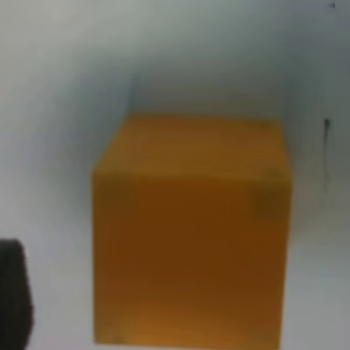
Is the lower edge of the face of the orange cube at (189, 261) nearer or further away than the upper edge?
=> Further away
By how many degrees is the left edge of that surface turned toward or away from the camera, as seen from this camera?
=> Away by 4 degrees
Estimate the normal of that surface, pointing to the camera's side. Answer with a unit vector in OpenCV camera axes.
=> [-0.09, 0.27, -0.96]
